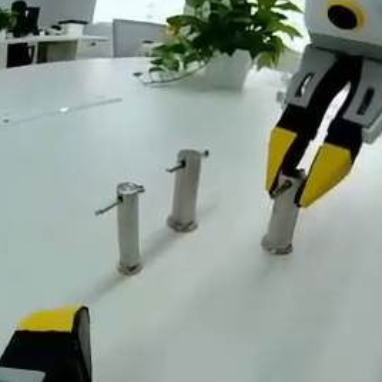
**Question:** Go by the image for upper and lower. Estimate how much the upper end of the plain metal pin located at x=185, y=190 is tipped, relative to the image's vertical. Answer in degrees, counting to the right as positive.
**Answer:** 4

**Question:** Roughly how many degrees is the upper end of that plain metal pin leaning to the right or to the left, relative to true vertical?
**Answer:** Left by 3°.

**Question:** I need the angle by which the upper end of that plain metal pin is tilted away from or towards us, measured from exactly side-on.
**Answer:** Towards by 32°.

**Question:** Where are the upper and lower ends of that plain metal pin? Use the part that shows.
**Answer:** x=189, y=148 and x=183, y=232

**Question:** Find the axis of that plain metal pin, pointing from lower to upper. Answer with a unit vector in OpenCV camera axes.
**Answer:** (0.08, -0.85, -0.52)

